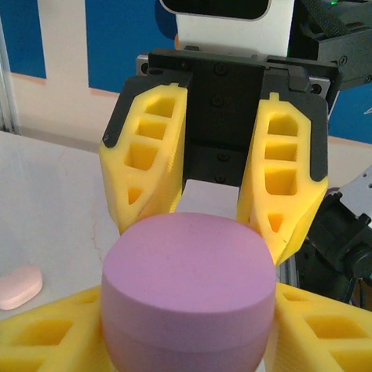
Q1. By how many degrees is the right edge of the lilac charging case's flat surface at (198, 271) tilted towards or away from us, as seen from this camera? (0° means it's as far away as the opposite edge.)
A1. Away by 8°.

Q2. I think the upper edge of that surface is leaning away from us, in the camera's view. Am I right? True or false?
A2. True.

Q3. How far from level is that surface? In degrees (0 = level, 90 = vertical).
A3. 11°.

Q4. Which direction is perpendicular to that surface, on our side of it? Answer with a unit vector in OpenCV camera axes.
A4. [0.06, -0.92, -0.39]

